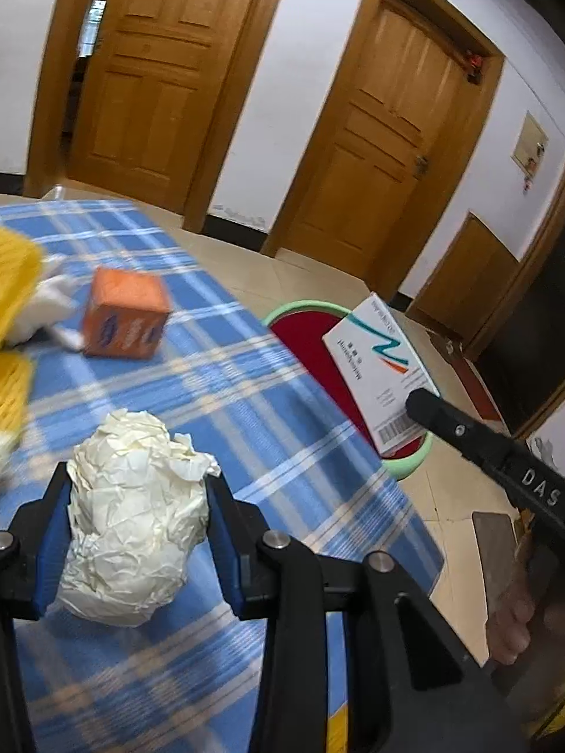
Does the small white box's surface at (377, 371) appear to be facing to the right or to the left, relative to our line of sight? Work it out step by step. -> Normal (right, down, forward): x=-0.58, y=-0.16, z=-0.80
Result: to the left
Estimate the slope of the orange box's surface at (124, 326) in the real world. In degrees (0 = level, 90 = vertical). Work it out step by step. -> Normal (right, down, forward): x=0.40, y=0.73, z=-0.55
Up: x=0.47, y=-0.65, z=-0.59
Result: 88 deg
